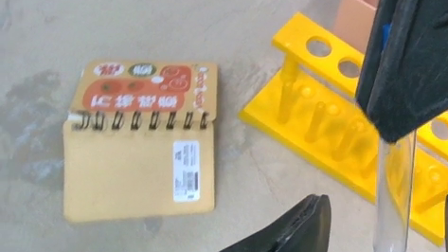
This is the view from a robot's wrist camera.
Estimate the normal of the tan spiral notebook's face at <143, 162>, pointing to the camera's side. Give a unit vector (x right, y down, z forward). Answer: x=0.00, y=-0.05, z=-1.00
